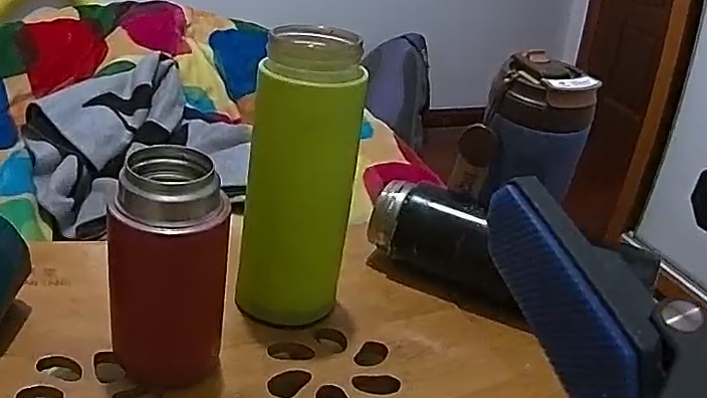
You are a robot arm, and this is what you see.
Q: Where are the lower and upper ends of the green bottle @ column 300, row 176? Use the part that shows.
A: column 283, row 326 and column 314, row 26
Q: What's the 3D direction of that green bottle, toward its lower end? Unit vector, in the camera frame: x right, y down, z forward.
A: [-0.11, 0.89, 0.44]
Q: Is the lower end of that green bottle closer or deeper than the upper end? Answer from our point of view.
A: deeper
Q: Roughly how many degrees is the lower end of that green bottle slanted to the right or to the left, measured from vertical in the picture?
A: 6° to the left
